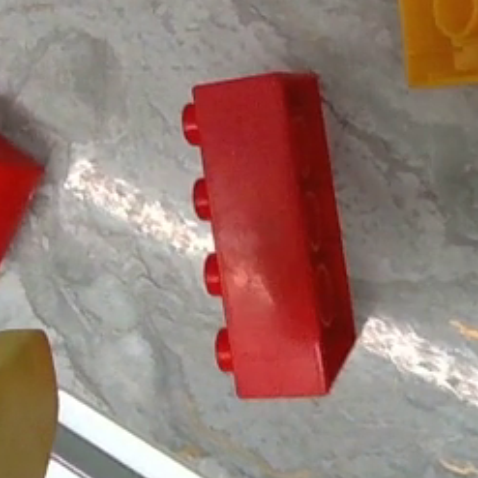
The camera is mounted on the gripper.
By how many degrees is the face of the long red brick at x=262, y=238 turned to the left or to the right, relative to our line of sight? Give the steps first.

Normal (right, down, forward): (-0.32, 0.19, -0.93)
Result: 17 degrees left.

